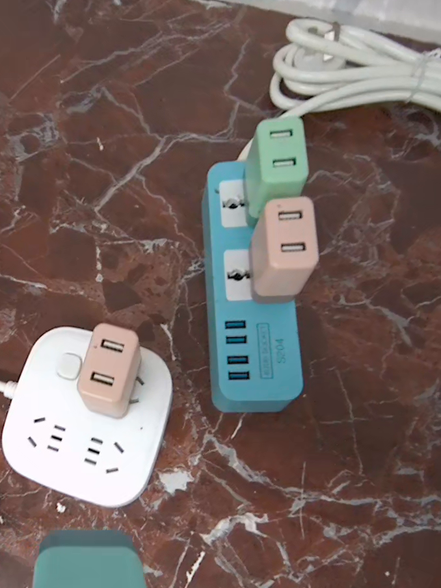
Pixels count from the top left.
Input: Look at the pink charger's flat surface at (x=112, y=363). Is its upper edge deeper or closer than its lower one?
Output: Deeper
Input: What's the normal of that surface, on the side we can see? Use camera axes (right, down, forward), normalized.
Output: (0.12, -0.39, -0.91)
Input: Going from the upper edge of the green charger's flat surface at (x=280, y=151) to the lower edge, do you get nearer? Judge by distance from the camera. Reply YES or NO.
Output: YES
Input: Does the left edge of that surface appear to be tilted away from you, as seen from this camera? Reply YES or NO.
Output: NO
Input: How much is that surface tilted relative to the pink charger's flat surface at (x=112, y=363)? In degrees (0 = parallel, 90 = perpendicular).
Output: 1°
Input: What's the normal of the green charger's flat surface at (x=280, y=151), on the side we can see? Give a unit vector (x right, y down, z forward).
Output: (0.12, -0.40, -0.91)
